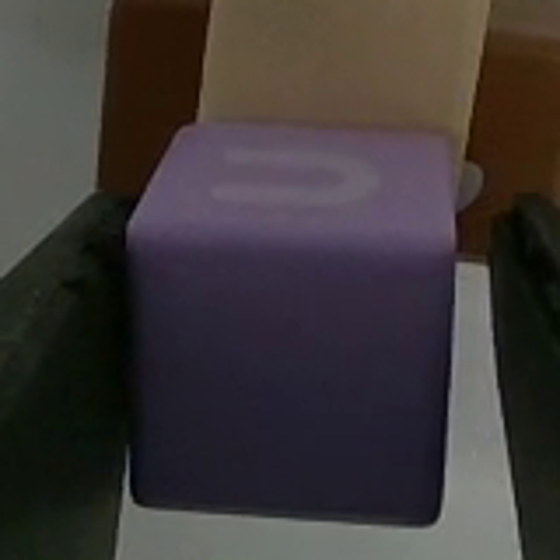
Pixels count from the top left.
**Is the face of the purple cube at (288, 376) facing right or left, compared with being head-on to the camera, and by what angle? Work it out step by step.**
Normal (right, down, forward): (-0.12, 0.38, -0.92)
Result: Left by 7°

